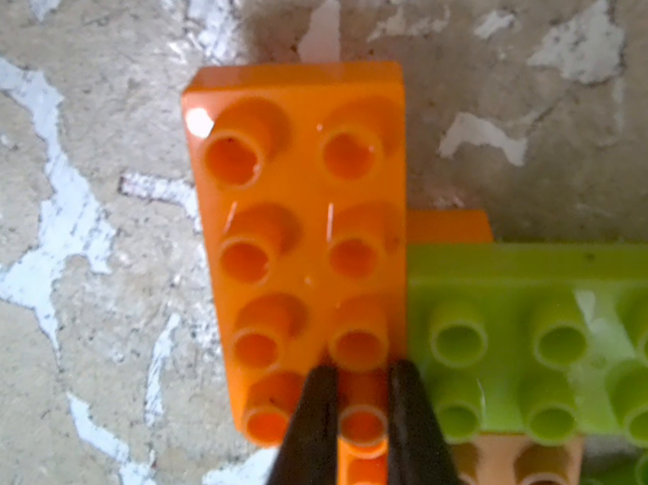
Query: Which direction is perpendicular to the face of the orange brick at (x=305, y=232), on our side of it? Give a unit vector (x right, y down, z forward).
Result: x=-0.07, y=0.57, z=-0.82
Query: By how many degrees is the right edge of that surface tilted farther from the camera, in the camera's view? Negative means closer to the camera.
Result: -7
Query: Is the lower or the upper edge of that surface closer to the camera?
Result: Upper
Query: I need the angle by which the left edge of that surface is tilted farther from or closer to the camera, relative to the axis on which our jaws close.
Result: 0 deg
